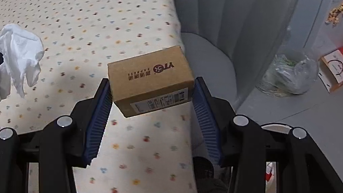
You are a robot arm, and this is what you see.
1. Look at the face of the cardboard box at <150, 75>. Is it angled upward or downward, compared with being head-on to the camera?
up
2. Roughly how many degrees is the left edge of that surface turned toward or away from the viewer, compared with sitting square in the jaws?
7 degrees away
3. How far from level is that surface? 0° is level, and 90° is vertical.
12 degrees
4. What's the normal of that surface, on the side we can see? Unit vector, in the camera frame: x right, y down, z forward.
(-0.03, -0.30, -0.95)
